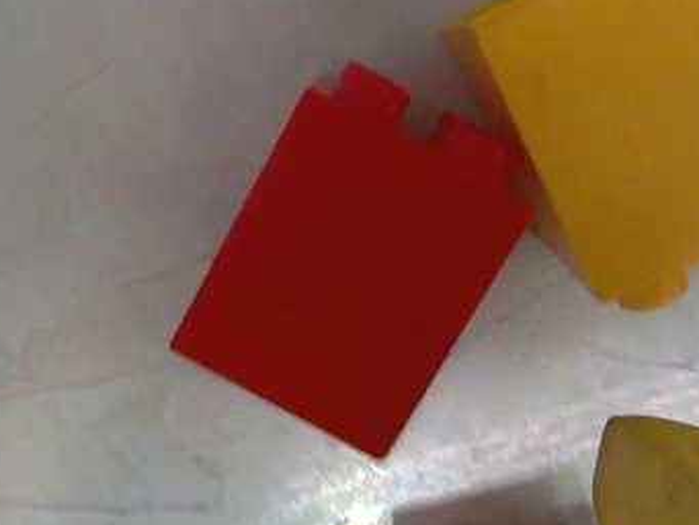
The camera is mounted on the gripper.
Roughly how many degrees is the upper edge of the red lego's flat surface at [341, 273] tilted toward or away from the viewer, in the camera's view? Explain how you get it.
Normal (right, down, forward): (0.00, 0.24, -0.97)
Result: Toward by 15°.
